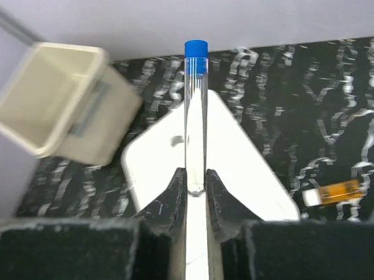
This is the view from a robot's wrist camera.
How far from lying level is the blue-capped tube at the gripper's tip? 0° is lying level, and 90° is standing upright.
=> 26 degrees
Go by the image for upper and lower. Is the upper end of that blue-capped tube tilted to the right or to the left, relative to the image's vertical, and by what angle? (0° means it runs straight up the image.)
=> Right by 1 degree
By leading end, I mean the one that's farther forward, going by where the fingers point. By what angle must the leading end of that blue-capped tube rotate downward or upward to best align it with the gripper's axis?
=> Turn it down by 44 degrees
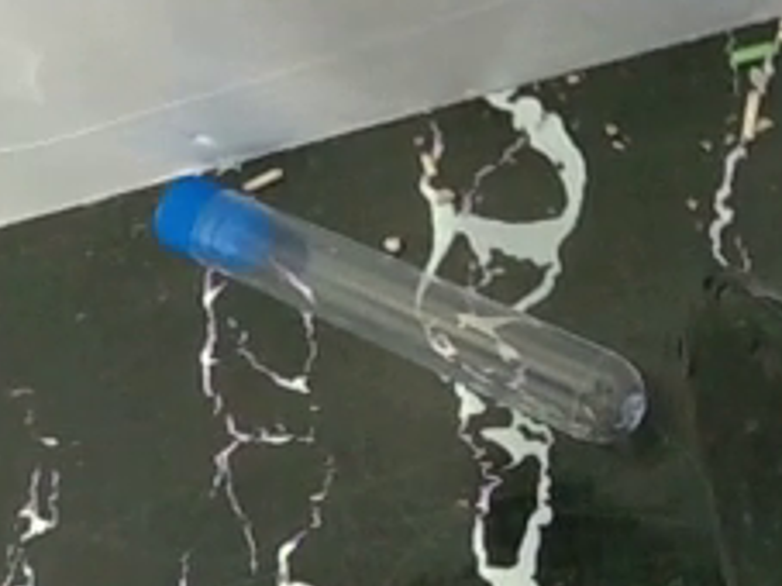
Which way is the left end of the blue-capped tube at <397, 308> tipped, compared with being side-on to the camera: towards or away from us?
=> Away
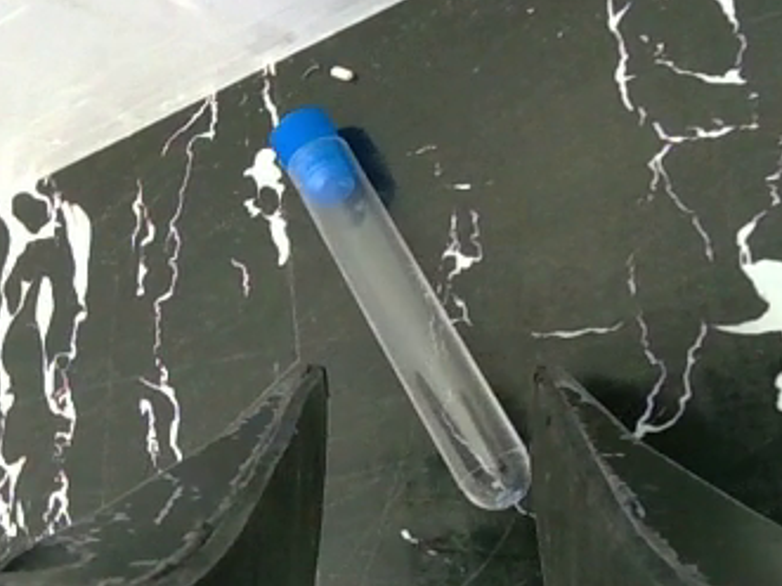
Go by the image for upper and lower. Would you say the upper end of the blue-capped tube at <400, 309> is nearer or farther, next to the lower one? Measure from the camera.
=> Farther
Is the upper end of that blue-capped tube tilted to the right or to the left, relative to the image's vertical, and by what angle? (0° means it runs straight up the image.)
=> Left by 30 degrees
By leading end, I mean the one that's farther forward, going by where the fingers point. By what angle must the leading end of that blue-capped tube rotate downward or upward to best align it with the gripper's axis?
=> Turn it down by 17 degrees
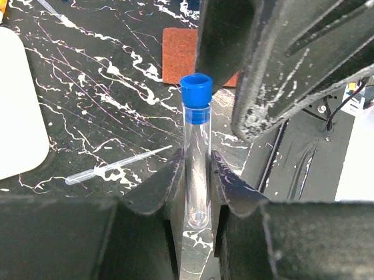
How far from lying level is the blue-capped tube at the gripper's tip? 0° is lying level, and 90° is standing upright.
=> 44 degrees
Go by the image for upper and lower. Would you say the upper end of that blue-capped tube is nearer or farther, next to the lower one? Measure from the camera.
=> Nearer
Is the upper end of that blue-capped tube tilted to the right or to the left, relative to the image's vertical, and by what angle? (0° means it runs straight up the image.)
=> 0 degrees
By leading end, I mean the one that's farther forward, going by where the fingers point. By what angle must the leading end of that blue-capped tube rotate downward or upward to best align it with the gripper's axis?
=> Turn it down by 71 degrees
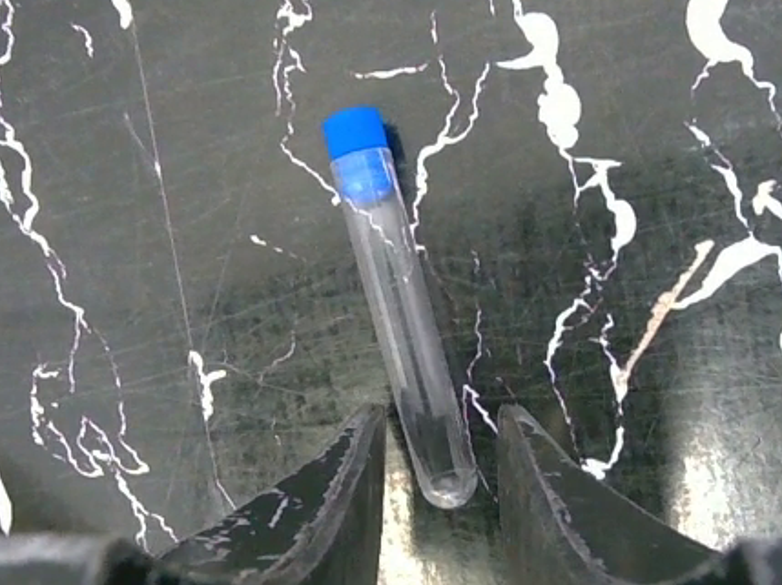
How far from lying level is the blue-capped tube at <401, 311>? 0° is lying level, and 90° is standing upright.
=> 2 degrees
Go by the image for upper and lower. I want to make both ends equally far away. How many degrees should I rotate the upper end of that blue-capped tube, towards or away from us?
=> 0 degrees
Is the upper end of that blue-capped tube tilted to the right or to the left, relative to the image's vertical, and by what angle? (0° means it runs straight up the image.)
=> Left by 15 degrees
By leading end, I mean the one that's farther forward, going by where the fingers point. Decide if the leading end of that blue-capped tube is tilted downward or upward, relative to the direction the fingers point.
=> Up
